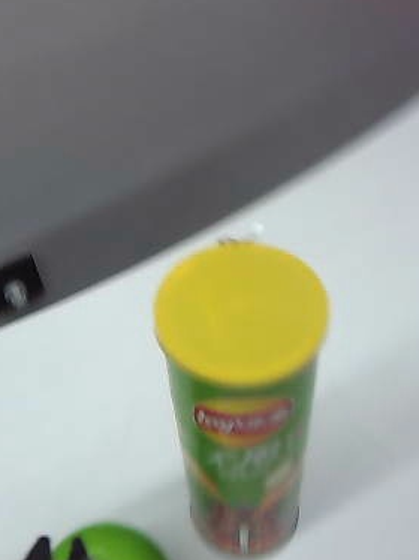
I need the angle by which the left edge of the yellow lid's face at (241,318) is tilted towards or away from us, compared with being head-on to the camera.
away from us by 3°
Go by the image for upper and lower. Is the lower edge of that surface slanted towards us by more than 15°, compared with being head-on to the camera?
yes
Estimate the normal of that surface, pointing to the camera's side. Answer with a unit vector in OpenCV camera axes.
[-0.09, -0.64, -0.77]
